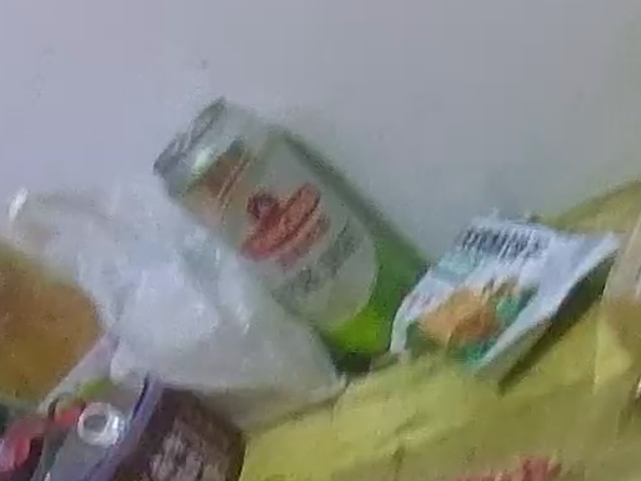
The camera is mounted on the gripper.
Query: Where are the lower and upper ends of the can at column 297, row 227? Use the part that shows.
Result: column 402, row 337 and column 190, row 122
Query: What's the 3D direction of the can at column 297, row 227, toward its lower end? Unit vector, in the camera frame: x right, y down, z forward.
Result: [0.65, 0.70, 0.30]
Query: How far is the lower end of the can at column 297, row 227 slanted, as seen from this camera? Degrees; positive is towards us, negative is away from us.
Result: -16
